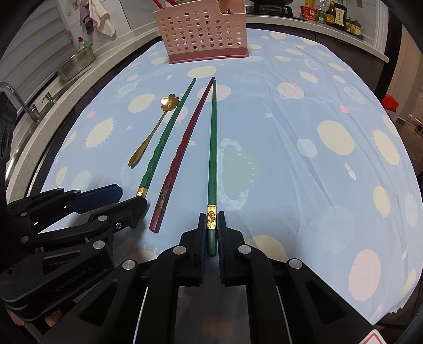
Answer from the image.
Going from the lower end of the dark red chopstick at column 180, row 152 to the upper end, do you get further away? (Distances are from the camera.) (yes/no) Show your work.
Ends: upper column 214, row 76; lower column 152, row 231
Axis, lower to upper (right, down, forward): x=0.21, y=-0.85, z=0.49
Result: yes
